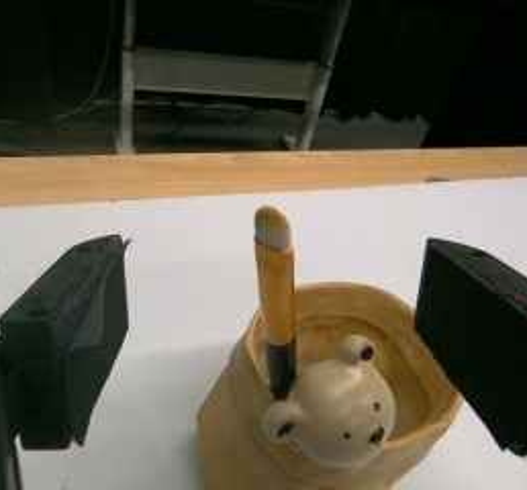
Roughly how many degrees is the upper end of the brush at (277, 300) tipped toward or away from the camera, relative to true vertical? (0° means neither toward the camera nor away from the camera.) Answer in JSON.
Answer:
{"direction": "toward", "degrees": 15}
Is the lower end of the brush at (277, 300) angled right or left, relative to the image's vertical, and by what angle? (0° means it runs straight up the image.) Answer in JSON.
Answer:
{"direction": "right", "degrees": 4}
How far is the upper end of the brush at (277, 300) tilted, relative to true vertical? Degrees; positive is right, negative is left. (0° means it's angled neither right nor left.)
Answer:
-12
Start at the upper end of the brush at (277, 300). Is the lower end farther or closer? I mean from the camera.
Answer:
farther
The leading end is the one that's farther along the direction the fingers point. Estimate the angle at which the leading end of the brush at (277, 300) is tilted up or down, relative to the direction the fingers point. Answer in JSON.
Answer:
{"direction": "down", "degrees": 58}
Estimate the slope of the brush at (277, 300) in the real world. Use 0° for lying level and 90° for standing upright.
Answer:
71 degrees
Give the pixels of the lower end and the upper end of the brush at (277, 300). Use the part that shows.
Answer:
(284, 398) and (270, 206)
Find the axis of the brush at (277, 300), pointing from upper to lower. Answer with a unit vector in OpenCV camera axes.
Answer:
[0.06, 0.65, 0.76]
